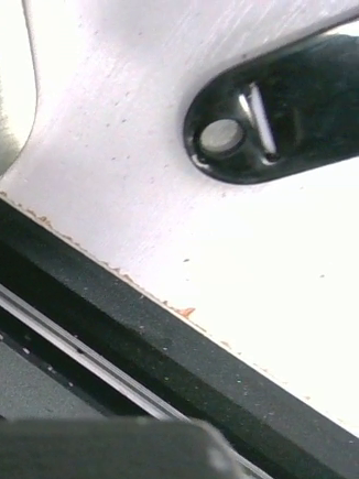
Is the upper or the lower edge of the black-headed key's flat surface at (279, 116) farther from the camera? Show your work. Normal (right, down, forward): (-0.10, 0.39, -0.92)
Result: the lower edge
